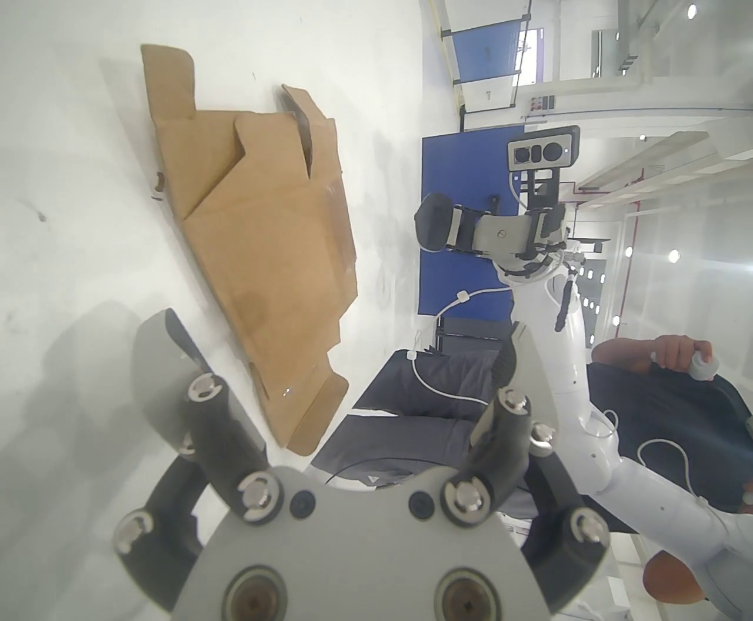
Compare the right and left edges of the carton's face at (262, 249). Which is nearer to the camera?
The left edge.
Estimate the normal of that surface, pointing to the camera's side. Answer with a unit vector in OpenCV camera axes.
[0.90, 0.14, -0.42]
